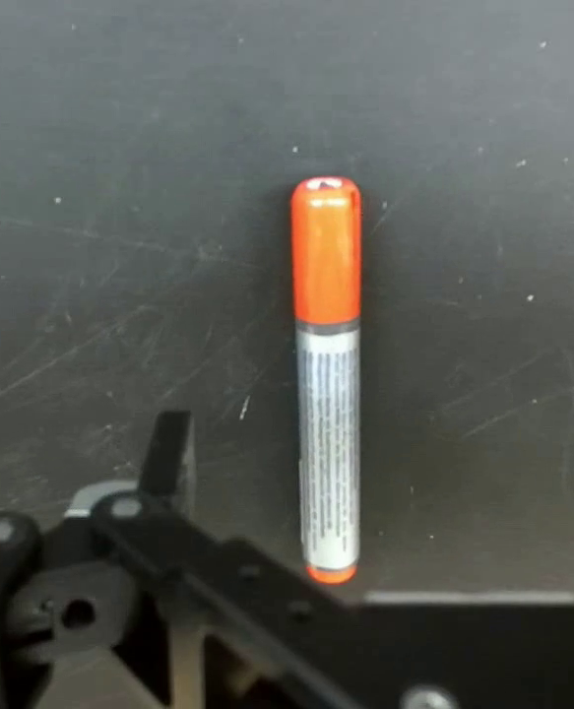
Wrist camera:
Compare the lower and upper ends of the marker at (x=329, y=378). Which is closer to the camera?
Upper
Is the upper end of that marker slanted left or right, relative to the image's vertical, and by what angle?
Left by 1°
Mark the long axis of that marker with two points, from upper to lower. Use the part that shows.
(x=327, y=177) and (x=331, y=583)
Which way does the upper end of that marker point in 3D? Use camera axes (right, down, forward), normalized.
[-0.04, -0.88, -0.47]
